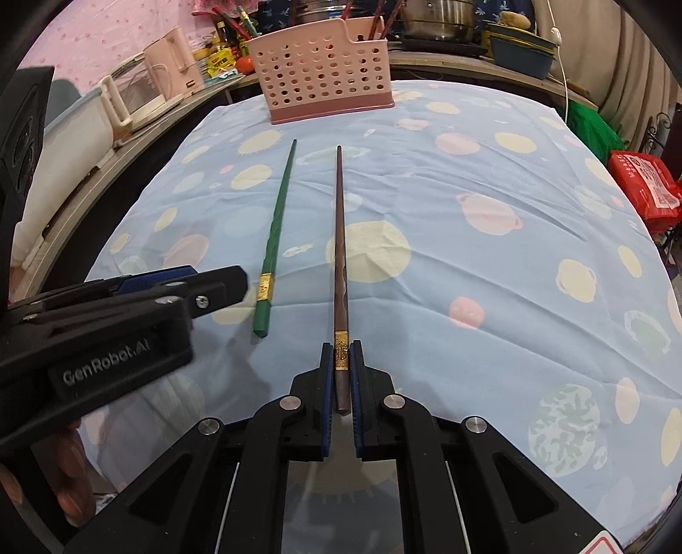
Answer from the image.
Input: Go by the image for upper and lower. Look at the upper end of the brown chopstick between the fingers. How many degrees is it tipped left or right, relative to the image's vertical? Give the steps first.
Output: Ends: upper <338, 145>; lower <343, 416>
Result: Left by 1 degree.
